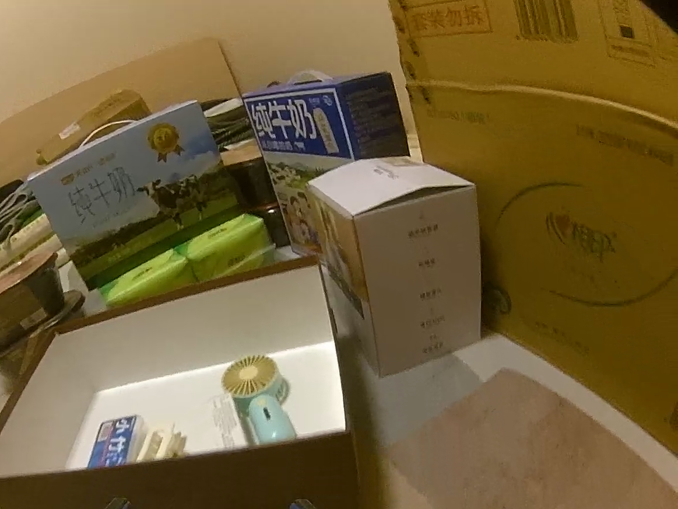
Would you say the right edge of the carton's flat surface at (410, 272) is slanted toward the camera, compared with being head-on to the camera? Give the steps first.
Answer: Normal (right, down, forward): x=0.34, y=0.35, z=-0.87
Result: No.
